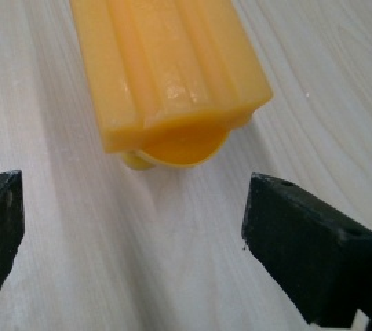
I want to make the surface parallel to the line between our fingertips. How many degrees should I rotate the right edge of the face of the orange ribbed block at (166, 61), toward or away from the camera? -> Turn it away from the camera by 2 degrees
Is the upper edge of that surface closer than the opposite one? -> No
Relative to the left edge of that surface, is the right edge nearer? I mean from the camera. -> No
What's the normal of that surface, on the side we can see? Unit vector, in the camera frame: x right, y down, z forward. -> [0.22, -0.29, -0.93]
